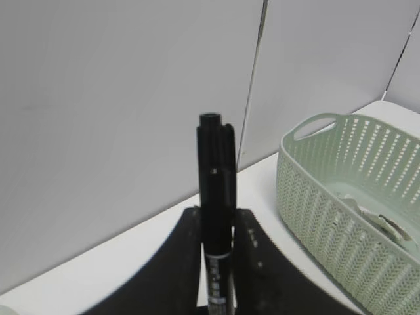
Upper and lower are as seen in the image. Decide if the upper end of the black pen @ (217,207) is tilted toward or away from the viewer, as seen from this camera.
toward the viewer
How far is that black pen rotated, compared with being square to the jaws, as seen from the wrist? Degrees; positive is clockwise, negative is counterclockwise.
-2
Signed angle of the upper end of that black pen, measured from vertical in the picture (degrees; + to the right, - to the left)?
-1
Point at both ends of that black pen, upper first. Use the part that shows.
(216,113) and (219,314)
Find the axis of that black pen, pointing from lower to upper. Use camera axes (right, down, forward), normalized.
x=-0.02, y=-0.97, z=-0.25
